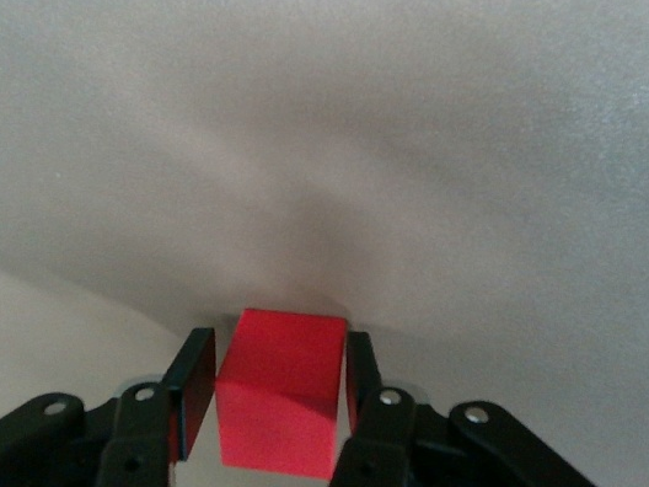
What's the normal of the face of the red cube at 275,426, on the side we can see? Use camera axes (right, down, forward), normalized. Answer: x=-0.10, y=0.43, z=-0.90
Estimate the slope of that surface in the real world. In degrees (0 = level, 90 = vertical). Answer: 4°
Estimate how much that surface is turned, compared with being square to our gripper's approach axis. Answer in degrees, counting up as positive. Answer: -15
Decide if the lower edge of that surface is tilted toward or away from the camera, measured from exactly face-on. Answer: Away
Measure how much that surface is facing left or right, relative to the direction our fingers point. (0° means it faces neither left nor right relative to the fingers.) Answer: 8° left
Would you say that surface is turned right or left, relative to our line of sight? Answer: Left
